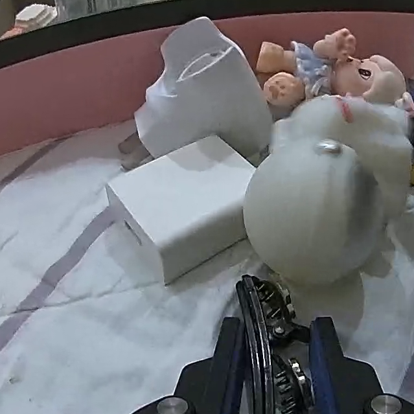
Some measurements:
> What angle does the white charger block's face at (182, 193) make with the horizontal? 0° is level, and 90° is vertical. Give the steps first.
Normal (right, down, forward): (0.00, -0.67, -0.74)
Up: (-0.05, -0.67, -0.74)
Result: 3°.
